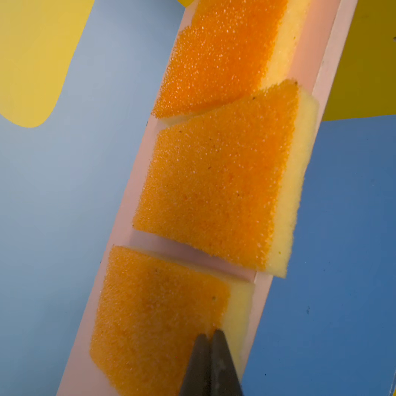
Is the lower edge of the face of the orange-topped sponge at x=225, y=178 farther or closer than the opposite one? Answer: closer
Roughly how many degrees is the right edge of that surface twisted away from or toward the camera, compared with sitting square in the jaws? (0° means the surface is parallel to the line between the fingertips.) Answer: 47 degrees toward the camera
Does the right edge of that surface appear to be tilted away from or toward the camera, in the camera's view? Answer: toward the camera
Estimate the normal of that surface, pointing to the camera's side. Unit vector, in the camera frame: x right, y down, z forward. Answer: (-0.75, -0.24, -0.61)
